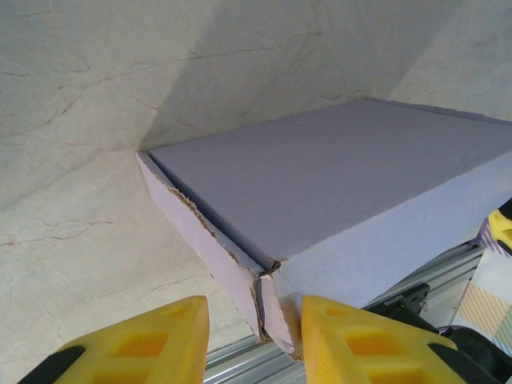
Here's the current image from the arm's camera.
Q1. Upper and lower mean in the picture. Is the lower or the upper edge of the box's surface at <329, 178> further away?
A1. upper

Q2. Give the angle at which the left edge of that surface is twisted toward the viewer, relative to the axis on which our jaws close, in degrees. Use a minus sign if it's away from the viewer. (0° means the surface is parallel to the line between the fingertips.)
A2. -3

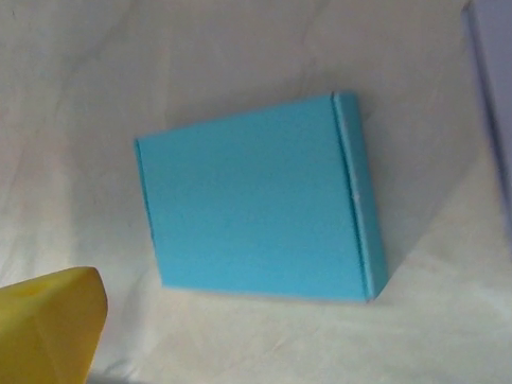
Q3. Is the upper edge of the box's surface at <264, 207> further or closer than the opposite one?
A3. closer

